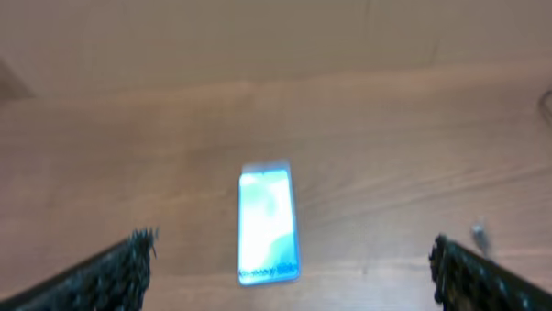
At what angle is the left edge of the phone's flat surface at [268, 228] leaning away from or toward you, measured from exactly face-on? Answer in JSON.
{"direction": "away", "degrees": 9}

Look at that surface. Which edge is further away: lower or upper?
Upper.

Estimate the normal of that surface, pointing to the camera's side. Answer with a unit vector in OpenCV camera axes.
[-0.12, -0.60, -0.79]

